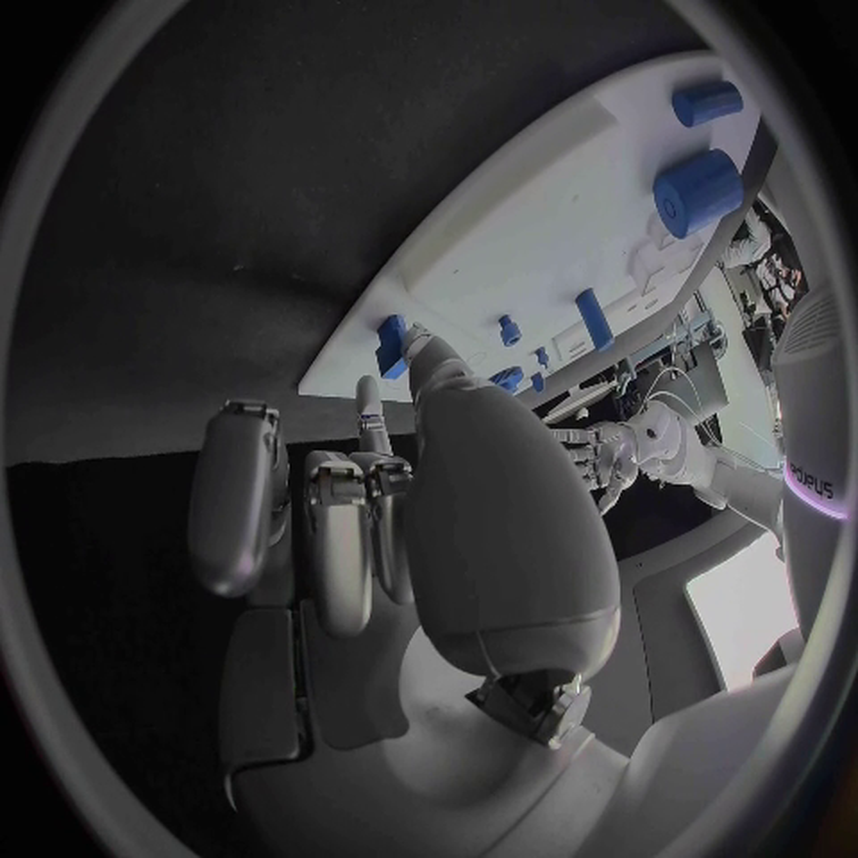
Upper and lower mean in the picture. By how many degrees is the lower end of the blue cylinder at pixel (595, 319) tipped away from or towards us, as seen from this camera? towards us by 12 deg
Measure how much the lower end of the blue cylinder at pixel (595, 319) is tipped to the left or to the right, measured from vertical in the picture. to the right by 23 deg
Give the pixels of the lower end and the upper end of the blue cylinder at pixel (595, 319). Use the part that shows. (606, 347) and (582, 292)
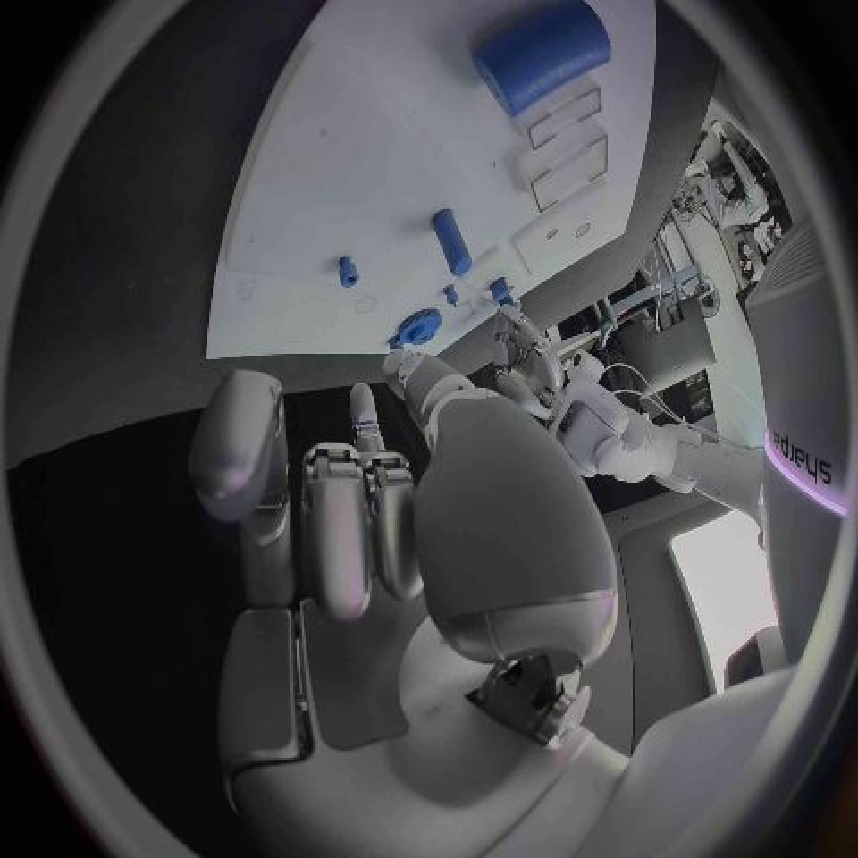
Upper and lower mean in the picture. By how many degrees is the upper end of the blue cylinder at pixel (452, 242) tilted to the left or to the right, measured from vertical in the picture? to the left by 23 deg
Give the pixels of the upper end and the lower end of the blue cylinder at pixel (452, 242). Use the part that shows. (438, 212) and (464, 273)
